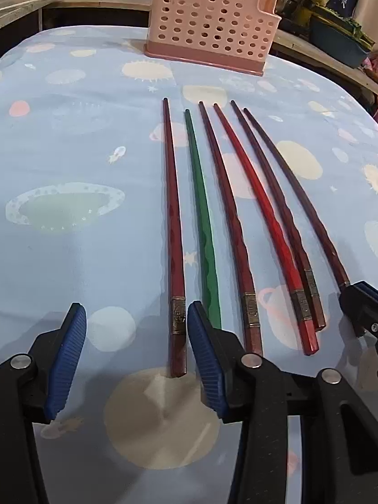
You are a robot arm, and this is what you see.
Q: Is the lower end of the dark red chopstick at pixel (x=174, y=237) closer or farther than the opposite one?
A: Closer.
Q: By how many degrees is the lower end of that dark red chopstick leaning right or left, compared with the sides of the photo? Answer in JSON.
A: {"direction": "right", "degrees": 2}
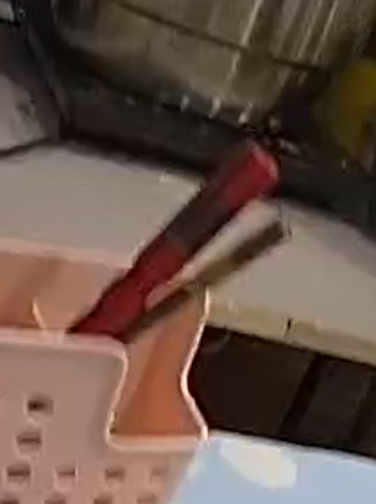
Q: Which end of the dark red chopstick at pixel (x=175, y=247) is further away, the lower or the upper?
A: Lower.
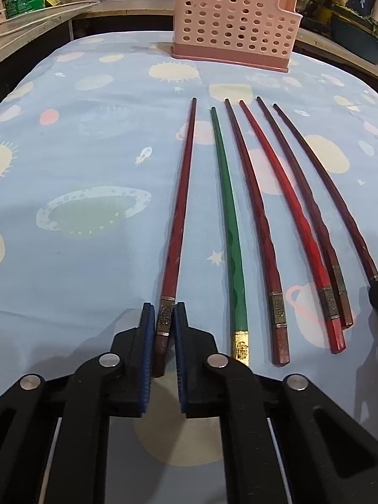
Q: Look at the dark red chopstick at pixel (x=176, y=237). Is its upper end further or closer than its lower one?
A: Further.
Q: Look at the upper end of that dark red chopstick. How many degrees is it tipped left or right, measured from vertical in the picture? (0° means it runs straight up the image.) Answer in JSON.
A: {"direction": "right", "degrees": 8}
